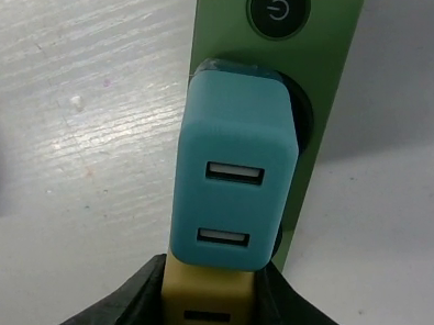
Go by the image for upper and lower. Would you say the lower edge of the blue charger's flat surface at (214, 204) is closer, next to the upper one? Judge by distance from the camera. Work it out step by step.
Normal (right, down, forward): [-0.06, 0.44, -0.89]
Result: Nope.

